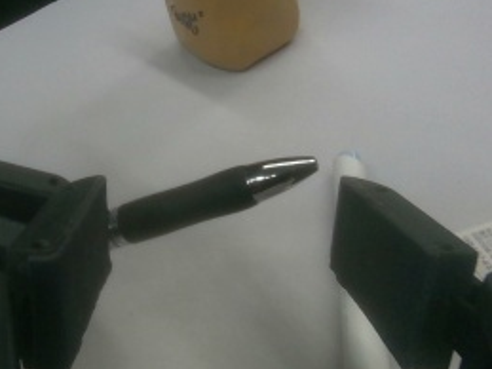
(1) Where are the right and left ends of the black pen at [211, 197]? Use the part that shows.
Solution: [316, 162] and [108, 232]
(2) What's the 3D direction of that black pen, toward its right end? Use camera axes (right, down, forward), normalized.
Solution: (0.93, -0.32, -0.19)
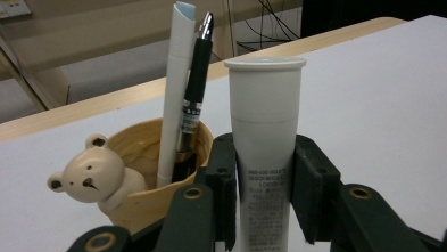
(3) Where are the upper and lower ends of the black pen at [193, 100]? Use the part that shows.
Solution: [209, 12] and [179, 182]
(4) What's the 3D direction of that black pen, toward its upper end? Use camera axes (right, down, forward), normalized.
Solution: (0.21, -0.94, -0.28)
